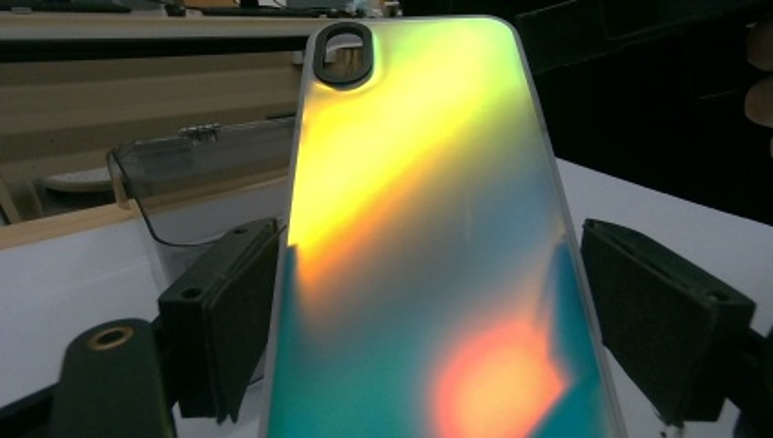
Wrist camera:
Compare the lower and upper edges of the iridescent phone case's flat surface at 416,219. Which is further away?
The upper edge
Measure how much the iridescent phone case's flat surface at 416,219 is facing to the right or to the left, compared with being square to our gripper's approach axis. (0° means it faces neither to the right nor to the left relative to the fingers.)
To the left by 3°
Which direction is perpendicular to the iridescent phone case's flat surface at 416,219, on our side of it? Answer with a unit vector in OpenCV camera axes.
(-0.04, -0.45, -0.89)
